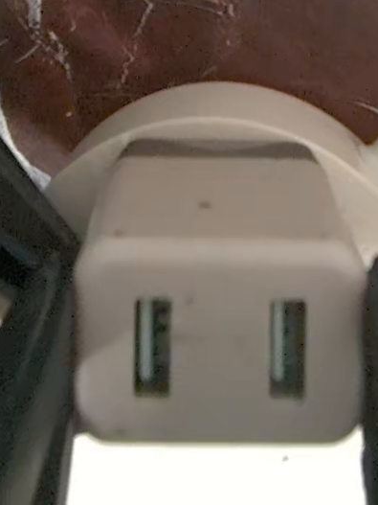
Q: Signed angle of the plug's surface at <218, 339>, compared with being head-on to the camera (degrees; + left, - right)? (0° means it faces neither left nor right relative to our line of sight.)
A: 0
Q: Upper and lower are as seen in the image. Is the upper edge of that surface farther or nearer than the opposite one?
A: Nearer.
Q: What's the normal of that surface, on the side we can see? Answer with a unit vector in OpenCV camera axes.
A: [-0.05, 0.31, -0.95]
